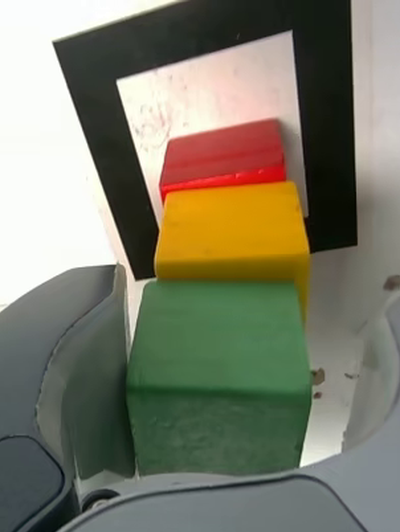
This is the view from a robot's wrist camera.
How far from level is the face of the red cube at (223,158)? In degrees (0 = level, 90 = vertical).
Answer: 89 degrees
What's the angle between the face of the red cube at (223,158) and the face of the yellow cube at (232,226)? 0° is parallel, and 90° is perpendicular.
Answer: 5 degrees
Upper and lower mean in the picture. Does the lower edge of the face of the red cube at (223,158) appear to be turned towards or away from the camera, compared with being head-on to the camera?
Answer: towards
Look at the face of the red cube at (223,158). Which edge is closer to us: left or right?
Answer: right
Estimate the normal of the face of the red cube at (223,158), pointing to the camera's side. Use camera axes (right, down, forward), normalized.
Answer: x=-0.21, y=-0.80, z=-0.57
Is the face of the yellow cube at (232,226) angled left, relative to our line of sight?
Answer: yep
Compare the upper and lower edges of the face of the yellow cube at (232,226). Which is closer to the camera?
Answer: lower
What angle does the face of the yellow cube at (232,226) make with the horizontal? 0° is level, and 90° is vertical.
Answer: 89 degrees
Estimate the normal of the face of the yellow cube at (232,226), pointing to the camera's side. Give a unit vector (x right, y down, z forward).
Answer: x=-0.12, y=-0.83, z=-0.55
